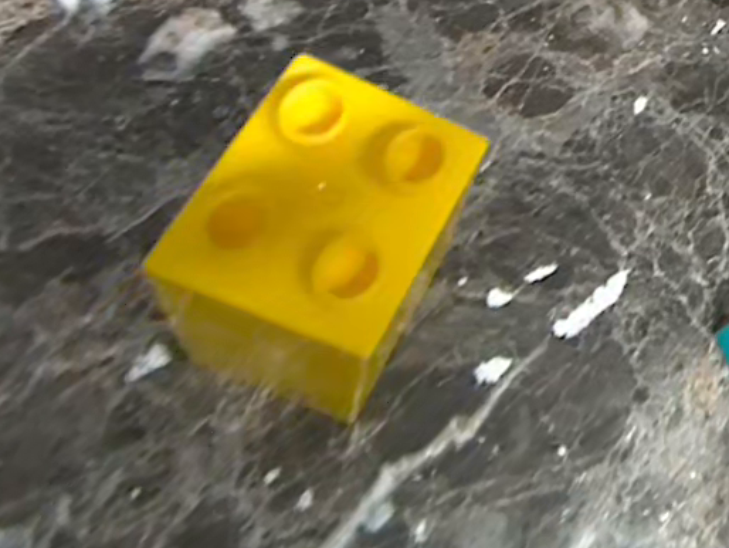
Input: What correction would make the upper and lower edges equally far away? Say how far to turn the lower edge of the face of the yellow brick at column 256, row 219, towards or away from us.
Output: turn it away from us by 9 degrees
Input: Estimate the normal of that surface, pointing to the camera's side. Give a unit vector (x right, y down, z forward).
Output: (0.04, -0.12, -0.99)
